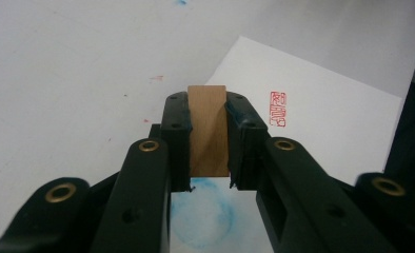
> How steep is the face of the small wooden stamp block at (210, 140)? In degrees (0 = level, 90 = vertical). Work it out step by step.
Normal (right, down, forward): [0.10, 0.02, -0.99]
Up: [0.01, -0.35, -0.94]
Result: 22 degrees
